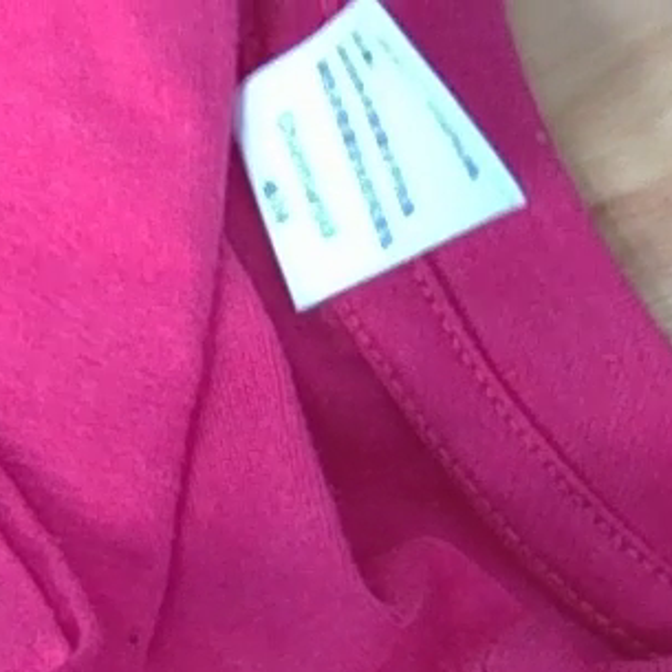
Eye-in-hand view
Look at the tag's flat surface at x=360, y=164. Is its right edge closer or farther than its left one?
Closer
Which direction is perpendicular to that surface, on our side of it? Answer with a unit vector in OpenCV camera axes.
x=-0.29, y=0.09, z=-0.95
